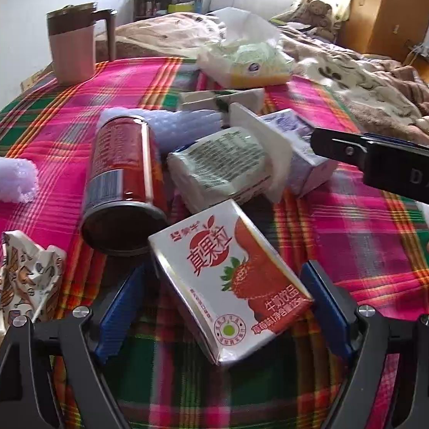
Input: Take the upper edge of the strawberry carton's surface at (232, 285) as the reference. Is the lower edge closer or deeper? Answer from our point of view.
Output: closer
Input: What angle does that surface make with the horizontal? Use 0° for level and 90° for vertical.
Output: 7 deg
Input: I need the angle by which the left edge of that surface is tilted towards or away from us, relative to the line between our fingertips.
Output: 2 deg towards
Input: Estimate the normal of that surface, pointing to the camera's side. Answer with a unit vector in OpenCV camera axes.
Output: (0.01, -0.54, -0.84)
